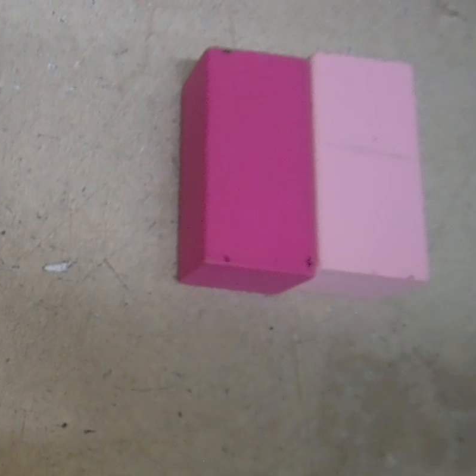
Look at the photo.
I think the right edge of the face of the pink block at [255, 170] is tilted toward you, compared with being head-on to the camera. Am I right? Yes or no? no
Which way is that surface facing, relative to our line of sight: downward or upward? upward
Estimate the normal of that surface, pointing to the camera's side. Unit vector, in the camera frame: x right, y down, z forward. [0.49, -0.39, -0.78]
